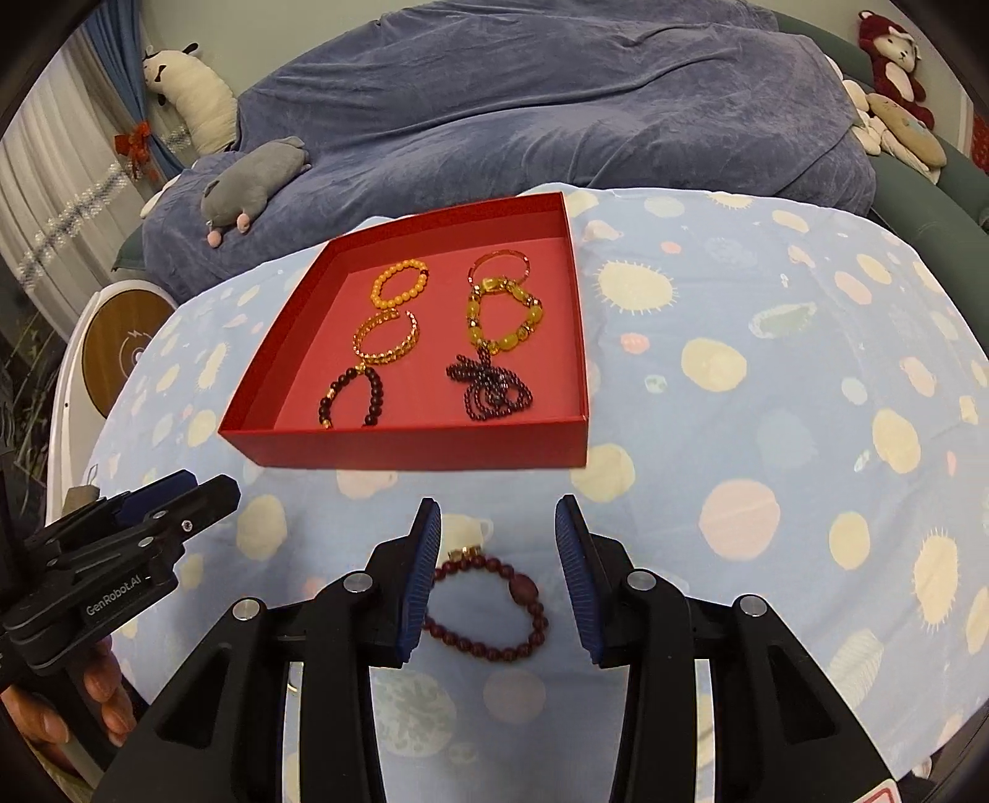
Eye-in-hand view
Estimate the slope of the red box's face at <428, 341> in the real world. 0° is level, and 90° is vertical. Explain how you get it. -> Normal (right, down, forward): (-0.21, -0.57, -0.79)
Up: (-0.21, -0.57, -0.79)
Result: 0°
